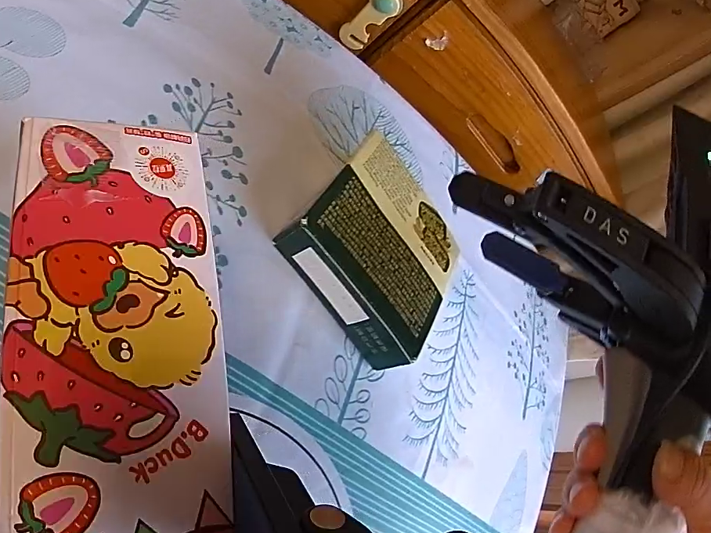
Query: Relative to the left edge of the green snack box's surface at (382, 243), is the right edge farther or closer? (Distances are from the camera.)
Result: Farther.
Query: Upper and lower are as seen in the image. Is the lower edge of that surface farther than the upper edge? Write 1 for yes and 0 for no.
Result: 0
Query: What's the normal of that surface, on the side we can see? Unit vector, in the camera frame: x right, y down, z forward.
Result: x=0.64, y=-0.25, z=-0.73
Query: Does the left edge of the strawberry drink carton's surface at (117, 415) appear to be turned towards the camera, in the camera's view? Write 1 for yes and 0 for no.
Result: 1
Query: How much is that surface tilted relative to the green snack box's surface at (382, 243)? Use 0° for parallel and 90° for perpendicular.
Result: 11 degrees.
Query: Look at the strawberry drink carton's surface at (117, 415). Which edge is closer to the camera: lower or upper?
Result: Lower.
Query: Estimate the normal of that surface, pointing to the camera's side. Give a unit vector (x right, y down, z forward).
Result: x=0.58, y=-0.42, z=-0.70
